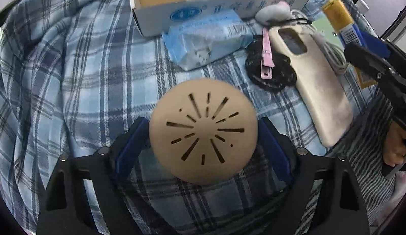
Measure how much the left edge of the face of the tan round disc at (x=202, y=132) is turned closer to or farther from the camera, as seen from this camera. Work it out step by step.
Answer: Normal (right, down, forward): (0.04, -0.22, -0.97)
Result: Closer to the camera by 2 degrees
